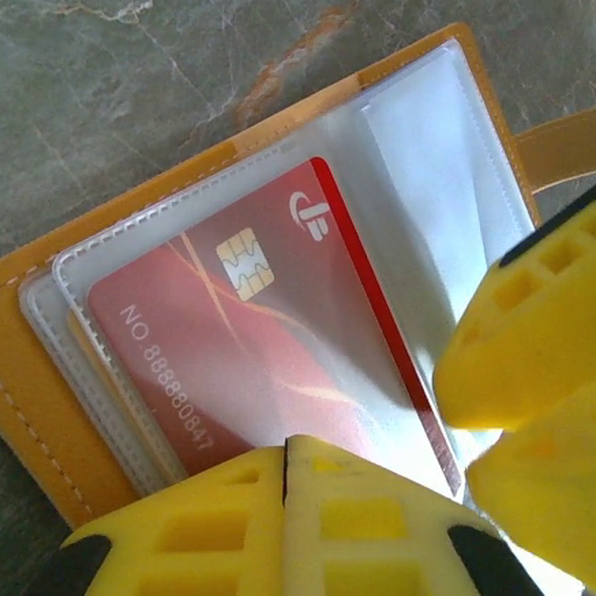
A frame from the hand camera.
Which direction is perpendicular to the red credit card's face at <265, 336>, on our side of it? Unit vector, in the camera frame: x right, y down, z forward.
x=0.62, y=-0.02, z=-0.78

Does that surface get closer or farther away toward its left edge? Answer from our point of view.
closer

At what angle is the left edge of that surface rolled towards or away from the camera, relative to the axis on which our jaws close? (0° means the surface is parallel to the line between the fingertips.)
towards by 39 deg

